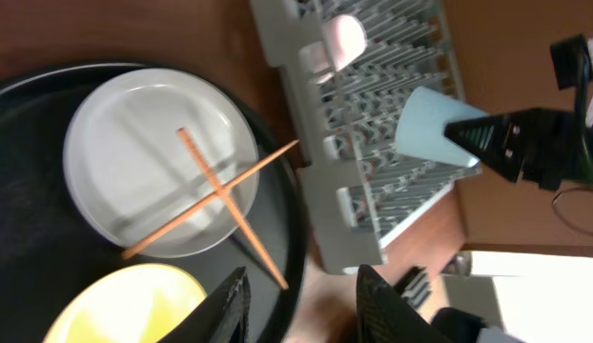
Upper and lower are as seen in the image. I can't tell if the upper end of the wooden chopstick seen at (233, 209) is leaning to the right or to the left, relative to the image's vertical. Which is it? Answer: To the left.
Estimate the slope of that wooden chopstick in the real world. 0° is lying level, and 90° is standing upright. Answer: 10 degrees.
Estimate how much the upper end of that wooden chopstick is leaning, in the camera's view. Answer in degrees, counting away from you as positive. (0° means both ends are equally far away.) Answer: -30
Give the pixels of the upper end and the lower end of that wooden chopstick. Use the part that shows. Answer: (179, 129) and (287, 288)
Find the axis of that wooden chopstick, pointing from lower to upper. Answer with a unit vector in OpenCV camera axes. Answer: (-0.40, -0.79, -0.45)
